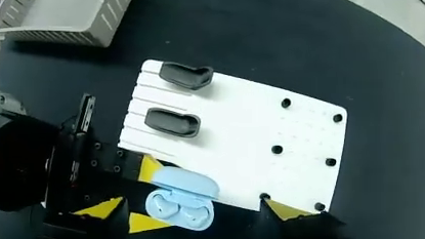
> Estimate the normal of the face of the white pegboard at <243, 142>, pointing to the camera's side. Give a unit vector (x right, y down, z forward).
x=-0.02, y=-0.16, z=-0.99
